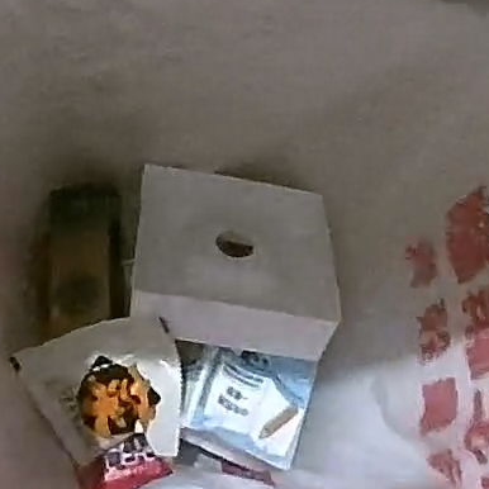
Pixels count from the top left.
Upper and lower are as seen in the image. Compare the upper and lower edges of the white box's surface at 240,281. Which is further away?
upper

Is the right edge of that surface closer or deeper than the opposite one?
deeper

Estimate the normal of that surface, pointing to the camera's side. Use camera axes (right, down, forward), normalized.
x=0.31, y=-0.48, z=-0.82

